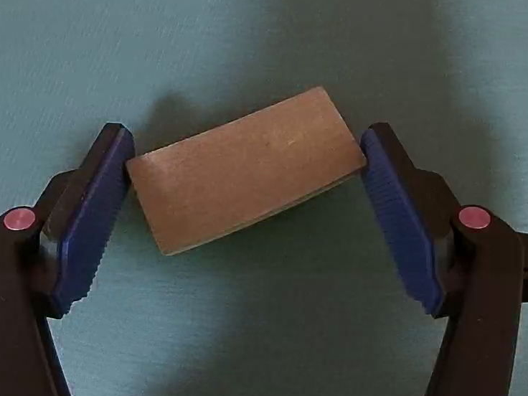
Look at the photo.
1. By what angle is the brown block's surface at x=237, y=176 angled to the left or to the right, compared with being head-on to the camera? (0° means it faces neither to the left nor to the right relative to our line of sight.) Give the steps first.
Normal (right, down, forward): x=0.07, y=-0.31, z=-0.95
Result: 1 deg to the right
